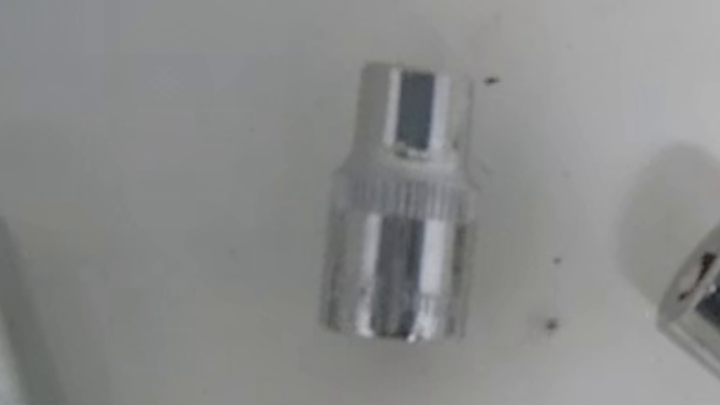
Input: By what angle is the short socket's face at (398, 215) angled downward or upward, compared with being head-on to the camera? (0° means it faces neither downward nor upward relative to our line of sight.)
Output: down by 3 deg
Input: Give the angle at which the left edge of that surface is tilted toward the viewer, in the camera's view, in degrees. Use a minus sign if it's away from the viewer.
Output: -1
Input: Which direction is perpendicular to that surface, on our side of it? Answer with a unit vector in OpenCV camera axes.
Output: (-0.04, 0.04, -1.00)
